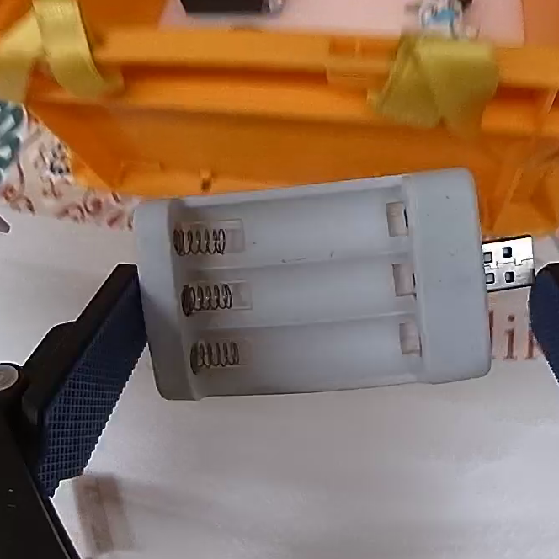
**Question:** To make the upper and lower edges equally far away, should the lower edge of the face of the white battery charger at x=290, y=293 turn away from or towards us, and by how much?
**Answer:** Turn it 8° towards us

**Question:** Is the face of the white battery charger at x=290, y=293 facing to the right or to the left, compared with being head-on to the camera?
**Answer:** Left

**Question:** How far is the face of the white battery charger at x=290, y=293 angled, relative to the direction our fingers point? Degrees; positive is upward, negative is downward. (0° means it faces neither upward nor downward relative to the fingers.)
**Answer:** 25

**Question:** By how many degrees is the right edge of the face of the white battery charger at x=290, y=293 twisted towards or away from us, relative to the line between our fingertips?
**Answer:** 3° towards

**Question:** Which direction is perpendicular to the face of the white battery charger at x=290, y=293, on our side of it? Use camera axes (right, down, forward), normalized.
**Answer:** [-0.17, 0.10, -0.98]

